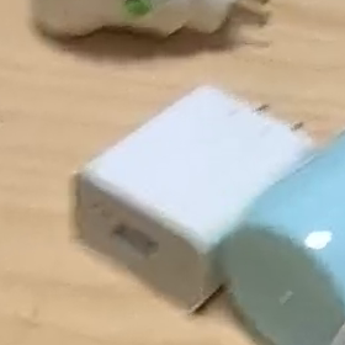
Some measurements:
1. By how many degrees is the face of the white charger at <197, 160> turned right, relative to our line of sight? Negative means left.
8
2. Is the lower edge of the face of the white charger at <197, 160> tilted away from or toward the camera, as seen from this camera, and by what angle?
50° toward the camera
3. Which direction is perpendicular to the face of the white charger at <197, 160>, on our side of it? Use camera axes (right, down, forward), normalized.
x=0.07, y=-0.75, z=-0.66
